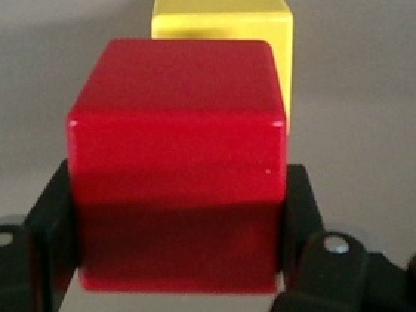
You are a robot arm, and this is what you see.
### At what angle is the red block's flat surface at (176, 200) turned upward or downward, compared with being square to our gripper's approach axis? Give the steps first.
Normal (right, down, forward): x=-0.04, y=0.48, z=-0.88
Fingers: x=0.02, y=-0.35, z=0.94
Result: down by 8°

